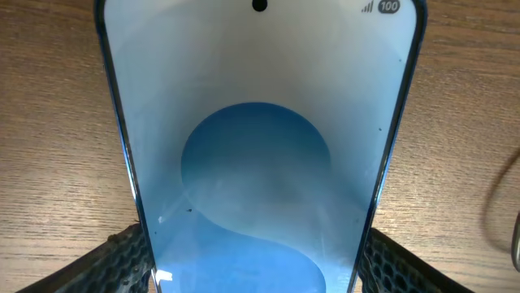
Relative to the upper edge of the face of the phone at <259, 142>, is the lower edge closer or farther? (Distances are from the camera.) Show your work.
Normal (right, down, forward): [-0.03, 0.39, -0.92]
Result: farther
